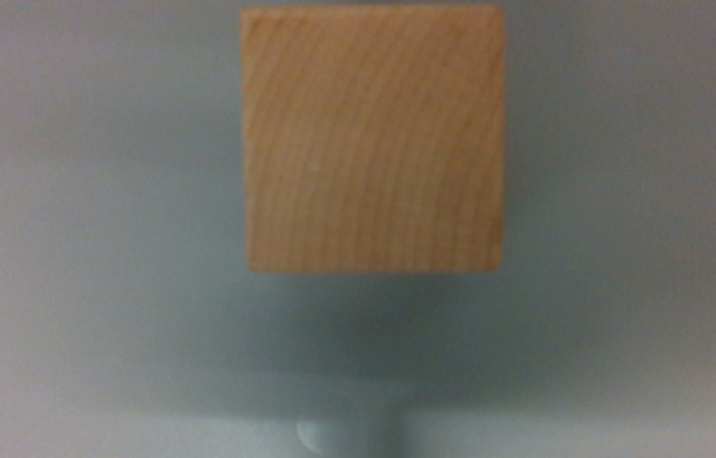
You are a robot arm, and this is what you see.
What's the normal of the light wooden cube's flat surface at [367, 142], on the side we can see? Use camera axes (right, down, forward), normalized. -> x=0.00, y=0.02, z=-1.00
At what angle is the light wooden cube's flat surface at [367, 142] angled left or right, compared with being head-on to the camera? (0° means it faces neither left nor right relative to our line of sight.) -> 1 degree right.
